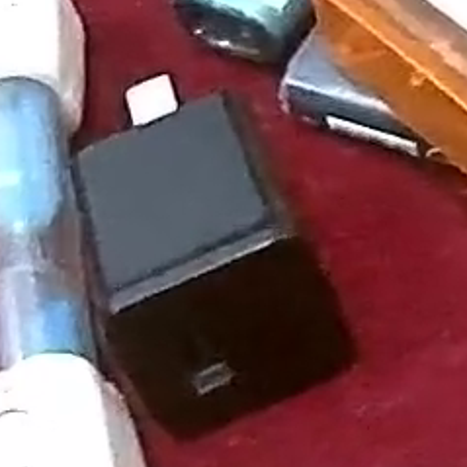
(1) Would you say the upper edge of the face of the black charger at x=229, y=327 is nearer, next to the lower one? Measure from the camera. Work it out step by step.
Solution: Normal (right, down, forward): x=0.19, y=0.64, z=-0.74
Result: Yes
